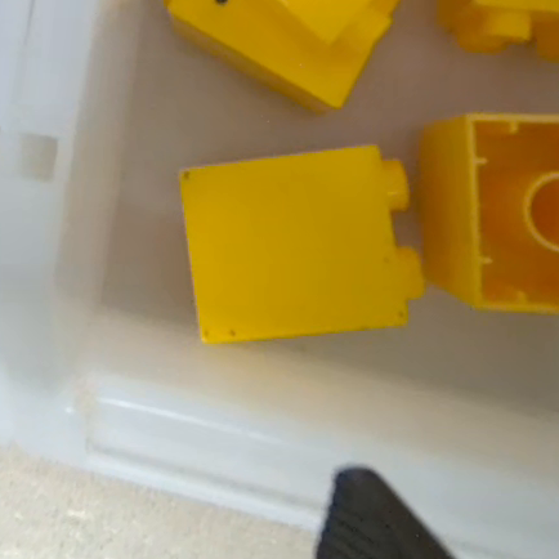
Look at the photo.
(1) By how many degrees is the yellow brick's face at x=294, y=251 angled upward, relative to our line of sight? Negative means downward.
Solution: -5
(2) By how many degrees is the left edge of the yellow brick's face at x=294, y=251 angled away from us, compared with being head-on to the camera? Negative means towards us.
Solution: -5
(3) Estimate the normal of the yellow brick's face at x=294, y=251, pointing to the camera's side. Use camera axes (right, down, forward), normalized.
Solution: [0.08, 0.12, -0.99]
